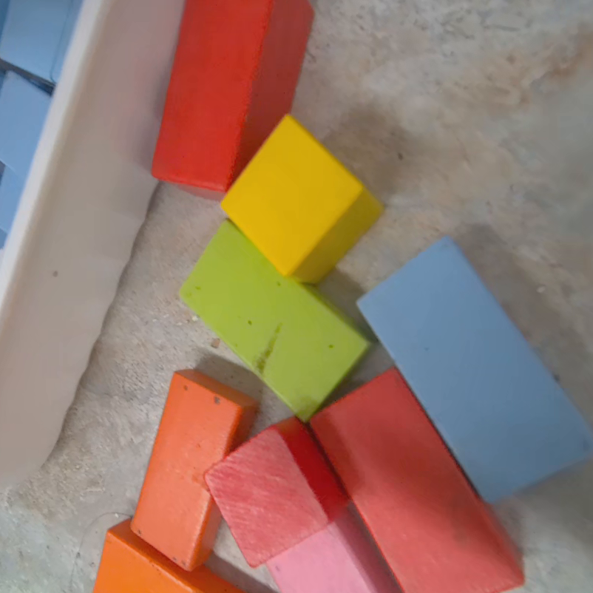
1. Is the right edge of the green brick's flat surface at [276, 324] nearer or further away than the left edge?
Nearer
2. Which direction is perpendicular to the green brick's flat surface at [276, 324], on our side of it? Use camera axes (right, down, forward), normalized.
(-0.33, -0.03, -0.94)
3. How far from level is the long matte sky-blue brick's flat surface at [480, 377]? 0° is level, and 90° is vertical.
1 degree
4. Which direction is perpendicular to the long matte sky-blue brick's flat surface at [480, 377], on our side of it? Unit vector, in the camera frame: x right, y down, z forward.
(-0.36, -0.03, -0.93)
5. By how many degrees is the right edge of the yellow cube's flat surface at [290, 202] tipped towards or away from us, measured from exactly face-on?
Towards us by 19 degrees
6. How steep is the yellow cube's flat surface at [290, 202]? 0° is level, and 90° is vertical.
4 degrees
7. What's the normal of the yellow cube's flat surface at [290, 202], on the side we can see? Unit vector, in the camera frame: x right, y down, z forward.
(-0.31, 0.01, -0.95)
